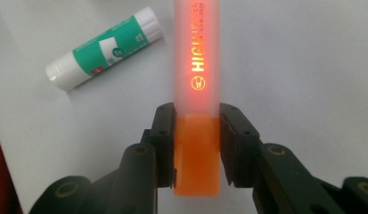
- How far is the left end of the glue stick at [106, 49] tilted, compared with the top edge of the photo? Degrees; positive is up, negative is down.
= -30
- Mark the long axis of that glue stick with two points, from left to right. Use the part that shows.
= [51, 81] and [157, 20]
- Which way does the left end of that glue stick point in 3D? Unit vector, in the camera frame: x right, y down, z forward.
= x=-0.87, y=0.49, z=0.01
